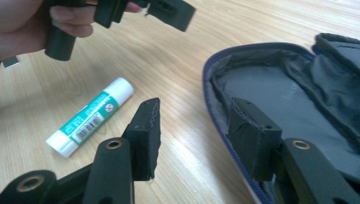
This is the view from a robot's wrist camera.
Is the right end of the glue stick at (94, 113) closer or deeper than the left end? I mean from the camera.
Deeper.

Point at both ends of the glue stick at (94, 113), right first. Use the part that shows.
(127, 82) and (56, 150)

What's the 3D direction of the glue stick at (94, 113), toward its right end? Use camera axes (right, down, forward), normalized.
(0.52, -0.69, 0.50)

